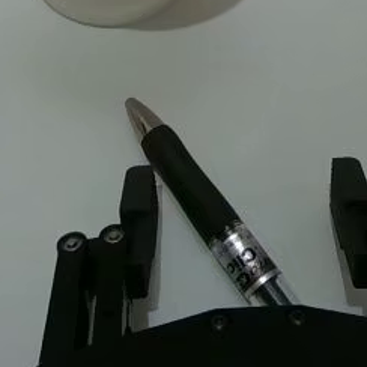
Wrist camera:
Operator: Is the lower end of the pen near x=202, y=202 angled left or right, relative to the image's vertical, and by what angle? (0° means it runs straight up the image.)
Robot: 35 degrees right
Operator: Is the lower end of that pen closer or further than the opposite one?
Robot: closer
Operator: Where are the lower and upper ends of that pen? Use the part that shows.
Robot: x=283, y=315 and x=129, y=98
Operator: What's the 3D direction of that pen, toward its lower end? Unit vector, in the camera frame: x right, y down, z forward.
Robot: x=0.54, y=0.74, z=-0.41
